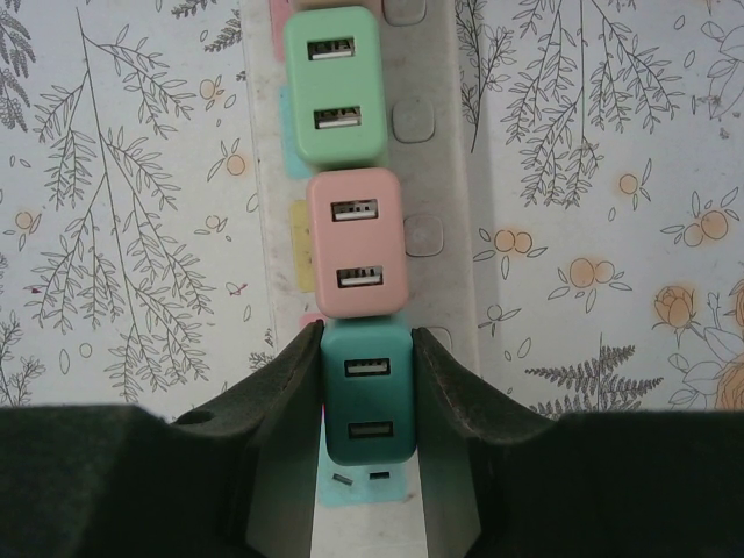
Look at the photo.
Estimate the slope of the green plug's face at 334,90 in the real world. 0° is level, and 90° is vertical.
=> 2 degrees
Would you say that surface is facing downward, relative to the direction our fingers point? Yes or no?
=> No
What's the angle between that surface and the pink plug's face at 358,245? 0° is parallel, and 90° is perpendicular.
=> 5 degrees
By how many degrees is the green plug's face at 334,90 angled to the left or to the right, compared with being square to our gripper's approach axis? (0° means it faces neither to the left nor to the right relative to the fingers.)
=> 2 degrees left
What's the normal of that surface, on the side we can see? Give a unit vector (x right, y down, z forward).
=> [-0.04, 0.09, -0.99]
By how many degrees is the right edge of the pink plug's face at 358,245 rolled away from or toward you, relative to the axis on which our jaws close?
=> 4 degrees away
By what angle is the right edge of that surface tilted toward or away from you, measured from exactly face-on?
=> 1 degree away
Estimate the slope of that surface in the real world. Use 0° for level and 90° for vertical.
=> 4 degrees
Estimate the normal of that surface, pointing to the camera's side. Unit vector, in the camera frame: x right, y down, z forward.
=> [0.05, 0.08, -1.00]
